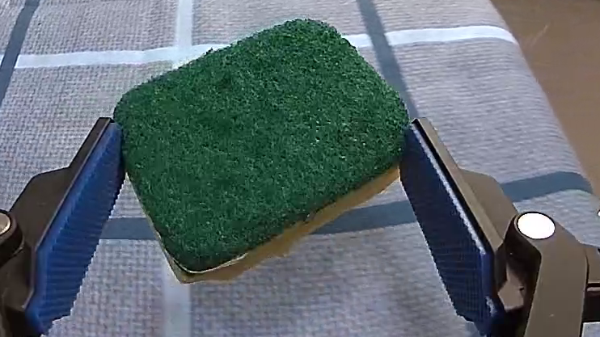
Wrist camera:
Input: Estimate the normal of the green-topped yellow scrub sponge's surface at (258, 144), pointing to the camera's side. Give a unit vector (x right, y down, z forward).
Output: (0.03, -0.45, -0.89)
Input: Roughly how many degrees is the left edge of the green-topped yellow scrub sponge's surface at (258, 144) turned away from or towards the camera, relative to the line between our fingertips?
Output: away by 2°
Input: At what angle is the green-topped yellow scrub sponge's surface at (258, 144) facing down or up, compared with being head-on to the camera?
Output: up by 30°
